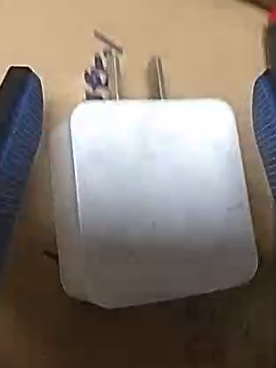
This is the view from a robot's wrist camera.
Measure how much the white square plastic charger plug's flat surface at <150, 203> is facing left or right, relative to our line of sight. 17° right
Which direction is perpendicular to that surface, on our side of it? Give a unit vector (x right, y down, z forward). [0.27, -0.03, -0.96]
